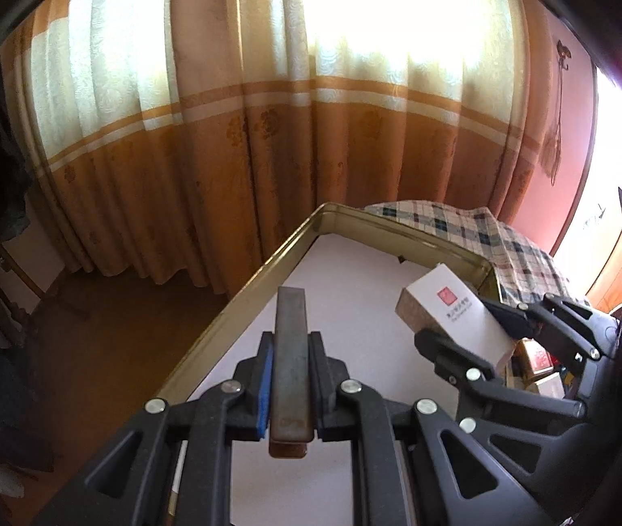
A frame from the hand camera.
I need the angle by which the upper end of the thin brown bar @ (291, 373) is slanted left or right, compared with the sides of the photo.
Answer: left by 1 deg
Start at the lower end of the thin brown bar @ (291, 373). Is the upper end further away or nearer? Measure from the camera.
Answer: further away
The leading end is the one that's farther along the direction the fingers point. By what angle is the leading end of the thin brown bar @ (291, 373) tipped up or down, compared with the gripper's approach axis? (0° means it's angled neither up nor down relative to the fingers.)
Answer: up by 21 deg
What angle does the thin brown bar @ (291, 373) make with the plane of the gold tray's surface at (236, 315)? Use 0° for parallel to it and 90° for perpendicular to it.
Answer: 29 deg
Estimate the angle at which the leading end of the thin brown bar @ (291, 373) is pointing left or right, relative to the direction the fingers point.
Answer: 0 deg
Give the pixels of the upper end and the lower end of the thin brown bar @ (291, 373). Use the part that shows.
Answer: (290, 287) and (292, 459)
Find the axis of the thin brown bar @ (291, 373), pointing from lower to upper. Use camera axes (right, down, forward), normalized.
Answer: x=-0.07, y=-0.54, z=0.84
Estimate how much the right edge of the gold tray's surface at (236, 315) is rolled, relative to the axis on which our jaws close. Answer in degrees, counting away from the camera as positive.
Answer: 61
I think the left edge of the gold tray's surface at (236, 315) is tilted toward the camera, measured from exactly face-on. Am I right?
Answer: yes
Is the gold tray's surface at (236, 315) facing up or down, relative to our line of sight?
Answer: down
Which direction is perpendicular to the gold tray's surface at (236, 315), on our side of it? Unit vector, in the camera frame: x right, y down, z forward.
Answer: x=0.90, y=0.32, z=-0.28
